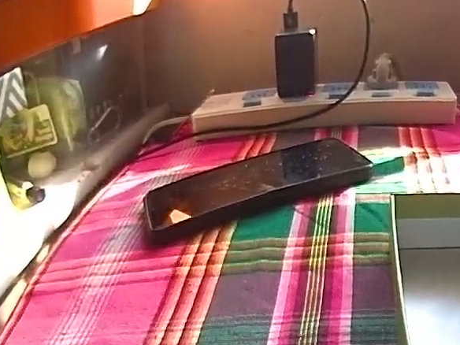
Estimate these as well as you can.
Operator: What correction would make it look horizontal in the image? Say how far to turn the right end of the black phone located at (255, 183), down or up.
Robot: turn it down by 18°
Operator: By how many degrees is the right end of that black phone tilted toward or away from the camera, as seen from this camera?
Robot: away by 14°
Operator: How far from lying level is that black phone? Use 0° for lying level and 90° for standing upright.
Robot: 0°
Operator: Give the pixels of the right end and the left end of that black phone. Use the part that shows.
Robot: (368, 151) and (145, 225)
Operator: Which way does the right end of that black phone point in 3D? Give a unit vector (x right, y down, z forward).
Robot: (0.94, -0.27, 0.19)
